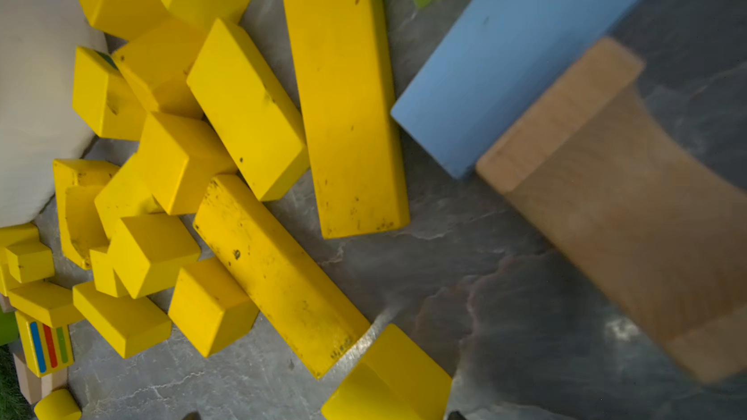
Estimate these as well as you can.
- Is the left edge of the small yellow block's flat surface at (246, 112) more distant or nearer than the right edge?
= More distant.
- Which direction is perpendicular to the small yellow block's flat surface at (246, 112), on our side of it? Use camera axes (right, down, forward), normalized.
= x=-0.34, y=0.07, z=-0.94
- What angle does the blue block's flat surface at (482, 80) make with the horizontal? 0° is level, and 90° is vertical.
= 1 degree.
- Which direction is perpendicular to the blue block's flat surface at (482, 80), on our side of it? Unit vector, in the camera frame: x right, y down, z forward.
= x=-0.33, y=0.07, z=-0.94
